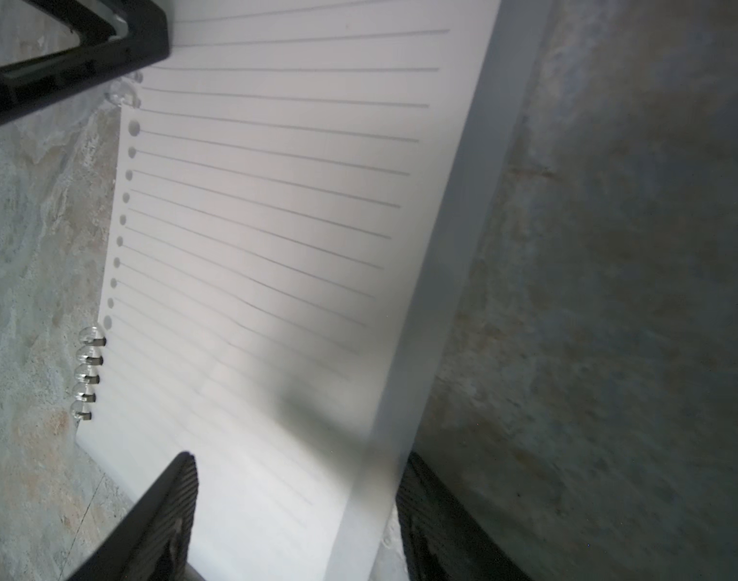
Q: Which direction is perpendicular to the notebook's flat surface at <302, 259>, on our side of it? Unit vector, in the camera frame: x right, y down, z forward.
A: x=-0.28, y=0.07, z=-0.96
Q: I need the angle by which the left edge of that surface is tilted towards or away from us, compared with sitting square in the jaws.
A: away from us by 30°
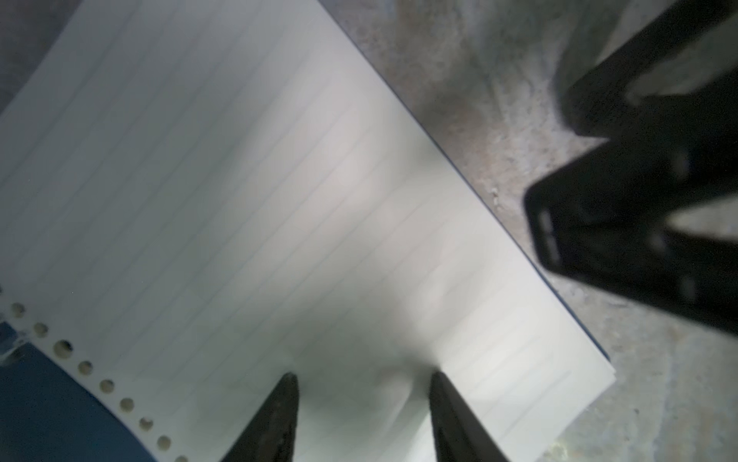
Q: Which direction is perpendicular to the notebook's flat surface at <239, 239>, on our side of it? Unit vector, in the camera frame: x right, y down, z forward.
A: x=0.01, y=0.17, z=-0.99
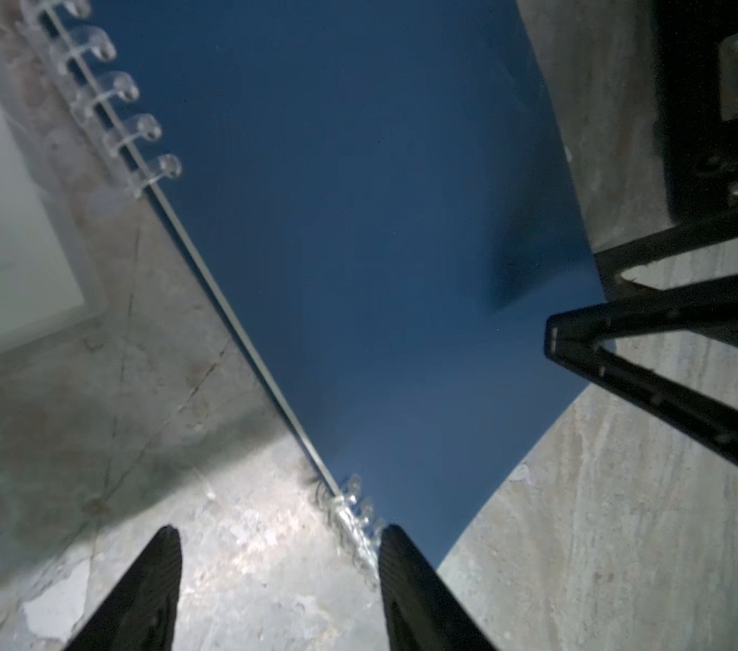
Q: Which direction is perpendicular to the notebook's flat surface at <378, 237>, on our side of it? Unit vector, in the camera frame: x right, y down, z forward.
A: x=0.56, y=0.09, z=-0.82
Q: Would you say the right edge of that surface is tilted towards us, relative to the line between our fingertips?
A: no
